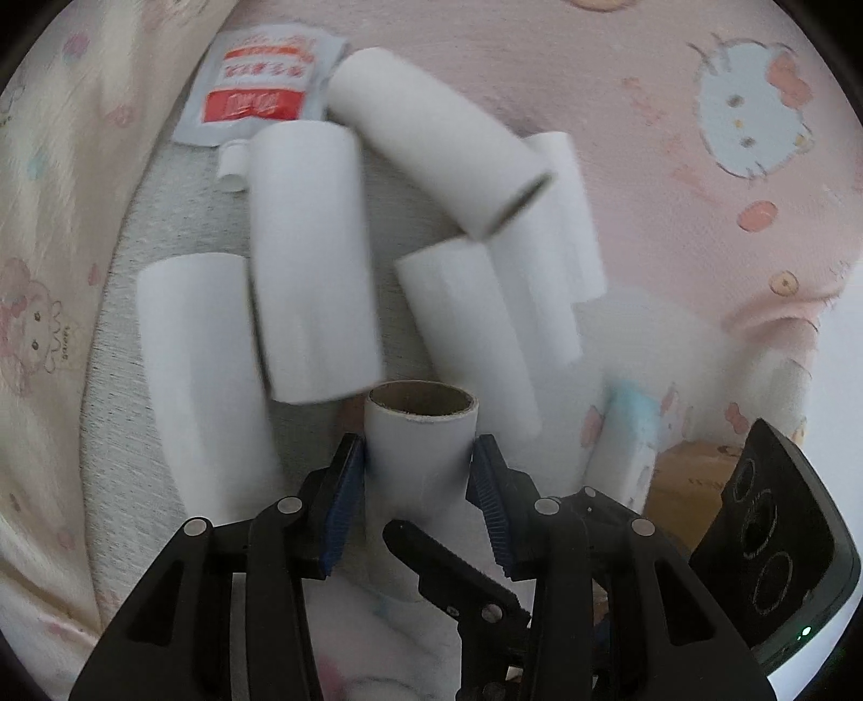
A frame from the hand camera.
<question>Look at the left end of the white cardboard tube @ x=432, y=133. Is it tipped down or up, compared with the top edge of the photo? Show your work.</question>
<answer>Ends: left x=336, y=70; right x=520, y=209
Result: Up.</answer>
